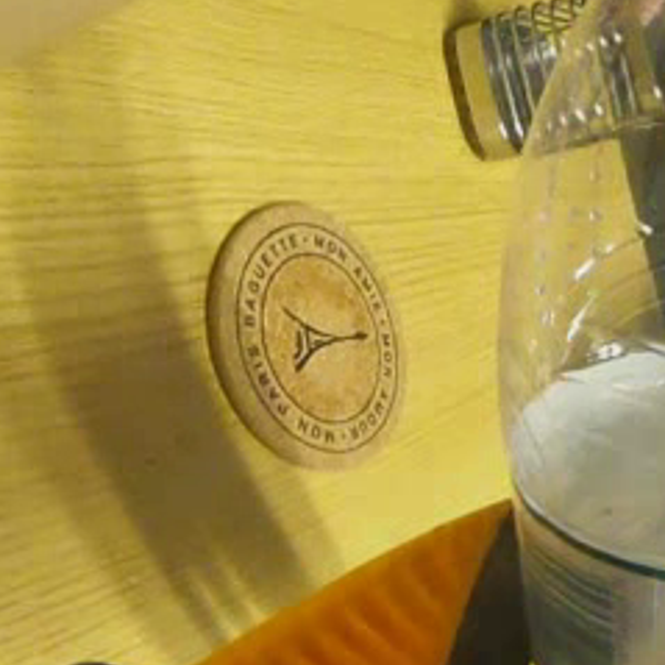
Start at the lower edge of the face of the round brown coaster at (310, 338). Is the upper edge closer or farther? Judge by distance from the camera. Farther
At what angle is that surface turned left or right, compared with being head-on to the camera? Right by 49 degrees
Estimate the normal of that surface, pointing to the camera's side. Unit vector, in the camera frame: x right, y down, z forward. x=0.76, y=-0.21, z=-0.62
